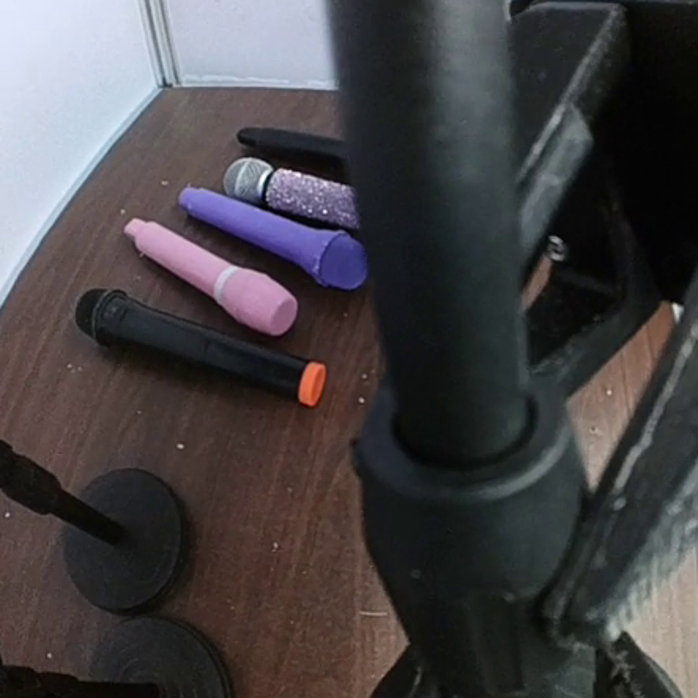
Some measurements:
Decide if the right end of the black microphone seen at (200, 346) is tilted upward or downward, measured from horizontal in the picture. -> down
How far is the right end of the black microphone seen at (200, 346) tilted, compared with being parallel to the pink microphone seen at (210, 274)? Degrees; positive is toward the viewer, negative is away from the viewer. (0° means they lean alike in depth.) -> -13
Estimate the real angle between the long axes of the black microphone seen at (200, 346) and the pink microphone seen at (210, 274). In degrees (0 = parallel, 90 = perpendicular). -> 18 degrees
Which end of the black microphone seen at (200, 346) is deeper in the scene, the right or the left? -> left
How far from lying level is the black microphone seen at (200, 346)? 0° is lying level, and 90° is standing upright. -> 4 degrees
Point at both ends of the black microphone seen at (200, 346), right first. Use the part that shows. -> (323, 387) and (78, 302)
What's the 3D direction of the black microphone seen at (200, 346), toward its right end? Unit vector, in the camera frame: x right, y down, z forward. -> [0.93, 0.29, -0.21]
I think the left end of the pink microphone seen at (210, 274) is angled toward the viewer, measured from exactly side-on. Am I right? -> no
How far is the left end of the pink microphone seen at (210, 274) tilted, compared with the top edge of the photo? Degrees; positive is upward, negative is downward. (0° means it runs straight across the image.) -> 31
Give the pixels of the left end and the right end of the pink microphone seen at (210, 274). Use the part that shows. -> (128, 223) and (293, 322)
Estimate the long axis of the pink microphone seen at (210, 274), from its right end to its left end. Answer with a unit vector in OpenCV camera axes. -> [-0.78, -0.43, 0.46]
